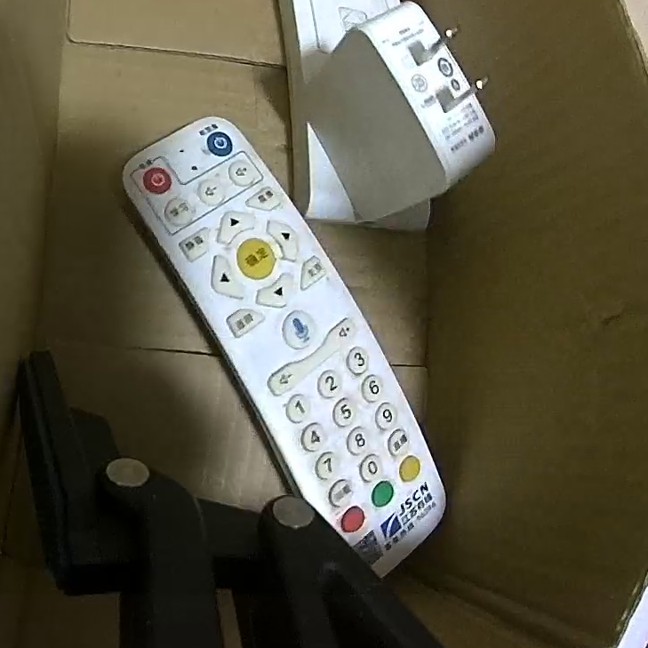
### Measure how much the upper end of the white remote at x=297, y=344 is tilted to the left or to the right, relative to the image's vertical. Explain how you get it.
Ends: upper x=162, y=134; lower x=399, y=565
Result: 29 degrees left

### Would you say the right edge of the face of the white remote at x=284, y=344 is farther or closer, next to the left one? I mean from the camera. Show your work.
Normal (right, down, forward): (0.42, -0.16, -0.89)
Result: farther

